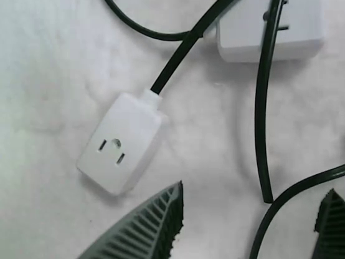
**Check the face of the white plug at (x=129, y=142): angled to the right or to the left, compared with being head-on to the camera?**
to the left

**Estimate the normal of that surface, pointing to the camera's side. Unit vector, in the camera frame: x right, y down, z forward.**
(-0.26, 0.04, -0.96)

